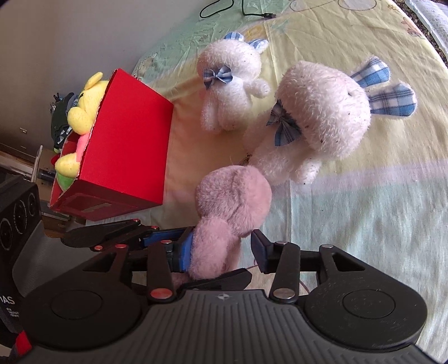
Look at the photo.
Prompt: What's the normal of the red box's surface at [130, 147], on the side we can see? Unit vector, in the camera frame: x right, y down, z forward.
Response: [0.82, -0.22, -0.53]

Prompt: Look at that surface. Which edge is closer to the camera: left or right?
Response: the left edge

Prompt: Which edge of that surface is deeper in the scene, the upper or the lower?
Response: the upper edge

